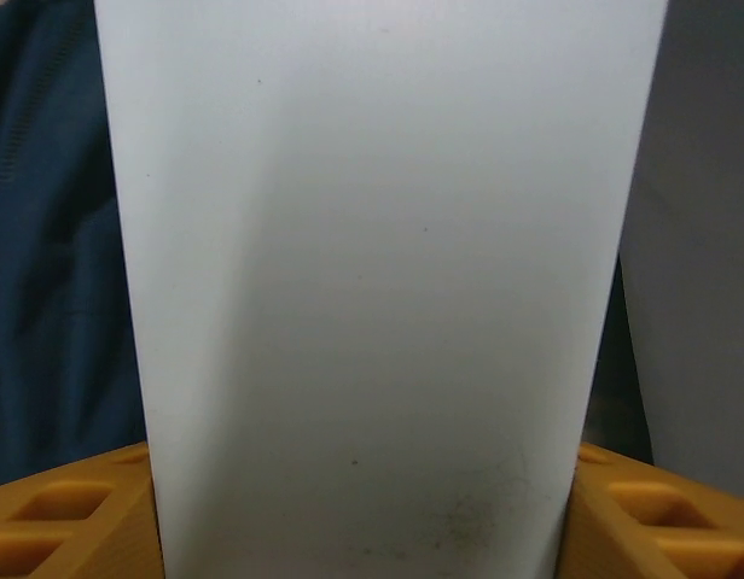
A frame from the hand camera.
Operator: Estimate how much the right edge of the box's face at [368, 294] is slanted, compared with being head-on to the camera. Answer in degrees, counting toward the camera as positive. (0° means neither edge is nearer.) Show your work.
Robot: Normal (right, down, forward): x=0.00, y=0.26, z=-0.96
Result: 0
